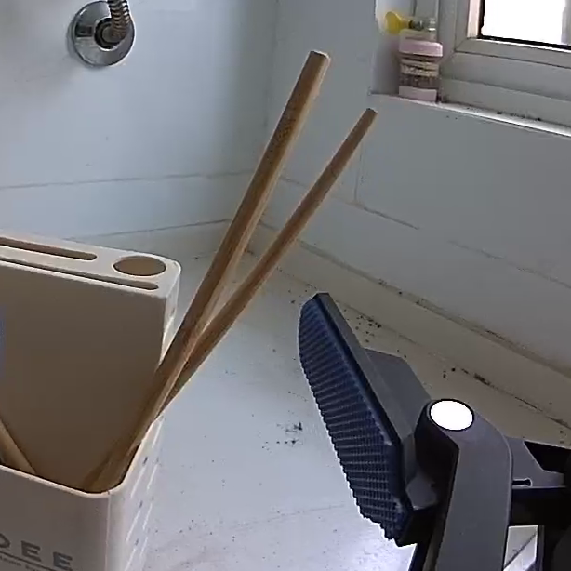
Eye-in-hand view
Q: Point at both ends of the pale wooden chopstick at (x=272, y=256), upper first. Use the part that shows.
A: (x=373, y=110) and (x=162, y=396)
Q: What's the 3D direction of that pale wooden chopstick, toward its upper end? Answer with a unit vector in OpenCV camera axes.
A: x=0.60, y=-0.80, z=-0.07
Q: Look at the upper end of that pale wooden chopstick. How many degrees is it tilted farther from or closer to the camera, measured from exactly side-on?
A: closer to the camera by 3 deg
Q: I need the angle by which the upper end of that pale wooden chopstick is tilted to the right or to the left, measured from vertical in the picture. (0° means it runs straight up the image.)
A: to the right by 36 deg
